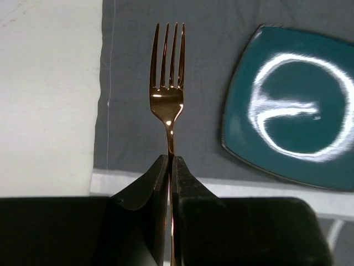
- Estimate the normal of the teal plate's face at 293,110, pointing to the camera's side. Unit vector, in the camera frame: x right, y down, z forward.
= [-0.07, -0.06, -1.00]
